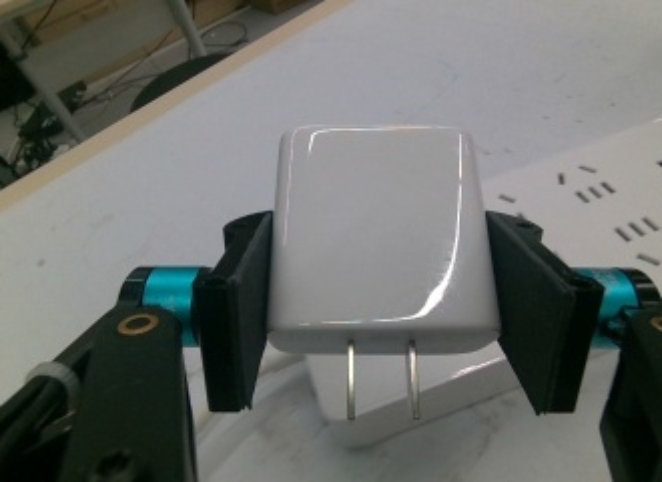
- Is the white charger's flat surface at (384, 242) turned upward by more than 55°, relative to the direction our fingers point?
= No.
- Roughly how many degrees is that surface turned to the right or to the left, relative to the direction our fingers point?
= 0°.
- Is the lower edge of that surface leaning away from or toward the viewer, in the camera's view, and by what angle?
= Toward the viewer by 25°.
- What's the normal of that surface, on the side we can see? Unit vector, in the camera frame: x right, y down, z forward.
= x=-0.02, y=-0.42, z=-0.91
